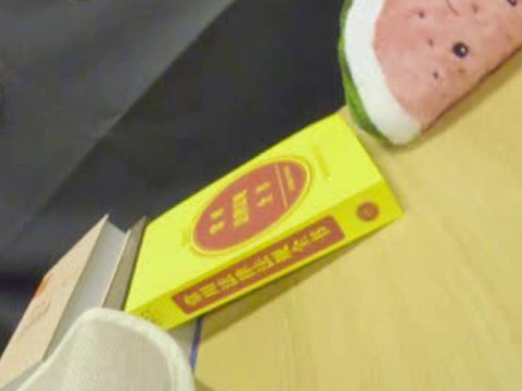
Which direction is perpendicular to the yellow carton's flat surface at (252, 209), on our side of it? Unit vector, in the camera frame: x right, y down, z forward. x=-0.52, y=-0.72, z=-0.46
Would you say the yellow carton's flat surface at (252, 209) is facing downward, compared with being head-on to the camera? nope
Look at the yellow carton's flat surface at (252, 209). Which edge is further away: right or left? left
